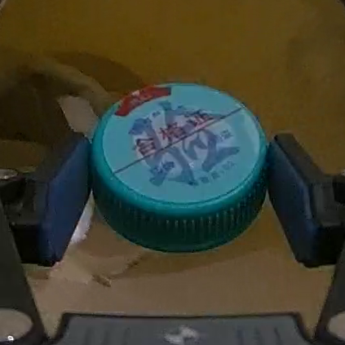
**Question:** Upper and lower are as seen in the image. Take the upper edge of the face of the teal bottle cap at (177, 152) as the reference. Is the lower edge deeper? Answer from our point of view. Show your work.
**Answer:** Normal (right, down, forward): x=0.02, y=-0.57, z=-0.82
Result: No.

